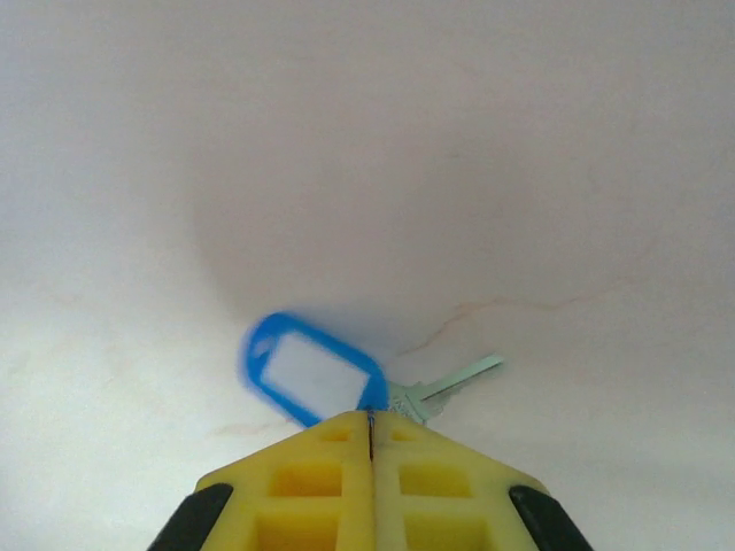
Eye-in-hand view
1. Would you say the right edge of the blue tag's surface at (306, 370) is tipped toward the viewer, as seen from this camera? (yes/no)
yes
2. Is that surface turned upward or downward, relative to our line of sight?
down
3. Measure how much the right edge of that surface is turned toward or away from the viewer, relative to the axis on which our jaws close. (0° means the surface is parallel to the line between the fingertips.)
toward by 11 degrees
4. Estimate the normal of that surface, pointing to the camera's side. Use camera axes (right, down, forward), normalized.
x=-0.20, y=0.21, z=-0.96
